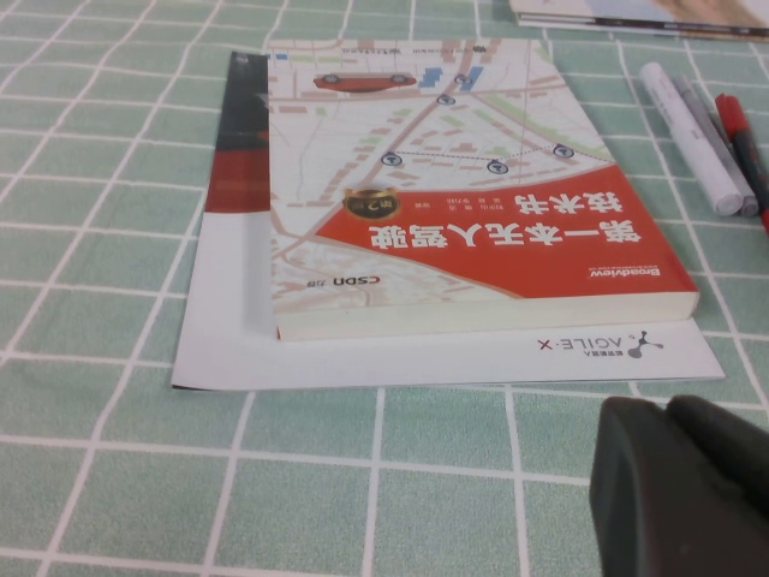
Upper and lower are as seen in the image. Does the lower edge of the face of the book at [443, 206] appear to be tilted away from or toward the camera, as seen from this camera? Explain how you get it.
Normal (right, down, forward): (-0.03, -0.77, -0.64)
Result: toward

